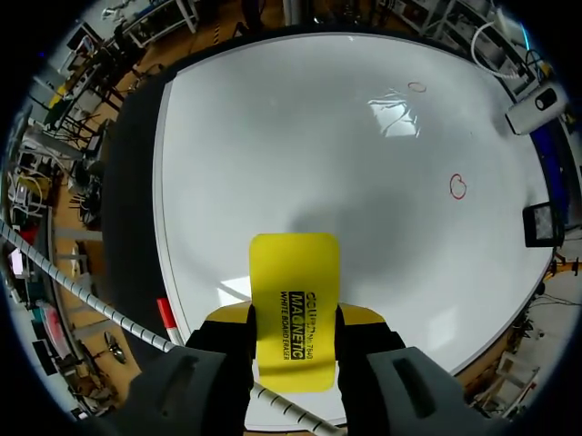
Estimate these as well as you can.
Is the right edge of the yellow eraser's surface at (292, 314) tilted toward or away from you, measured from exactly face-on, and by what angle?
0°.
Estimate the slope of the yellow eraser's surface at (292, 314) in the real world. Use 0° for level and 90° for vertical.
5°.
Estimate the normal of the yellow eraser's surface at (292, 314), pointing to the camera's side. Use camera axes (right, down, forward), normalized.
(-0.01, -0.17, -0.99)
